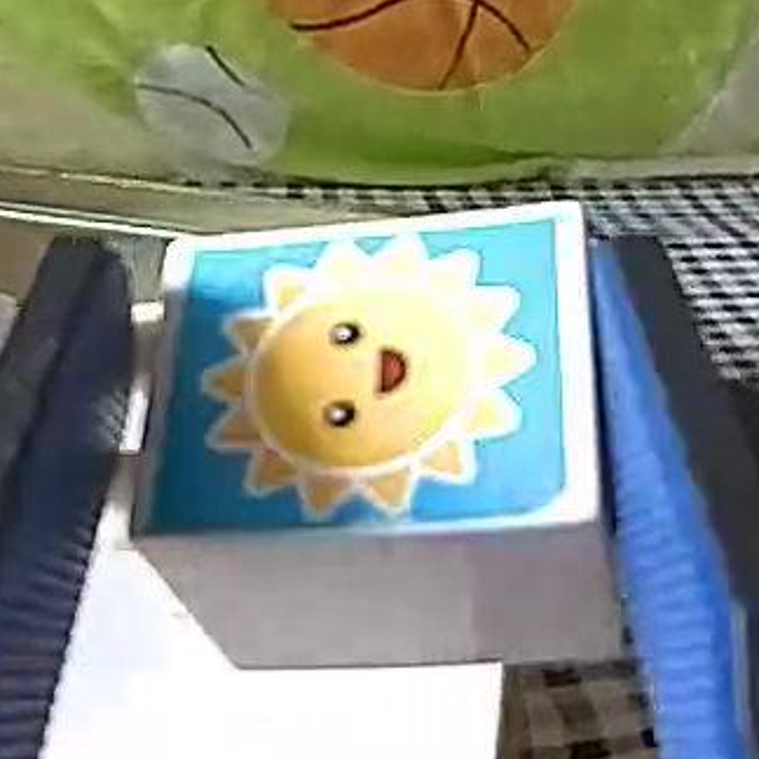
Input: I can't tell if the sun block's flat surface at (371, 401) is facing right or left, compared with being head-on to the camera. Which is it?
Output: left
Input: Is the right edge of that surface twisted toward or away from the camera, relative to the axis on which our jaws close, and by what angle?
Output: toward by 12 degrees
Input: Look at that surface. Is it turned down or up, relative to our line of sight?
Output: up
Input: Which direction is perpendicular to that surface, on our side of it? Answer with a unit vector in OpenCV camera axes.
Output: (-0.18, -0.46, -0.87)
